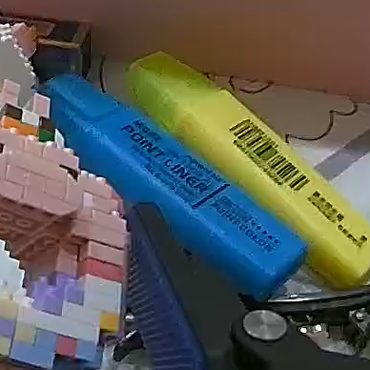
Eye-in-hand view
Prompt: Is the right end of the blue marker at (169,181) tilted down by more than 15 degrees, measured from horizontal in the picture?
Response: yep

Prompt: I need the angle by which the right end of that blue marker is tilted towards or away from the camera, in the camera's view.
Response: towards by 28 degrees

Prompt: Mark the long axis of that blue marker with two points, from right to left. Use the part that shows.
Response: (289,280) and (47,81)

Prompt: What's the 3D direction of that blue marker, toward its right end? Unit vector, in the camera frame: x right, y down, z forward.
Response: x=0.71, y=0.57, z=-0.42

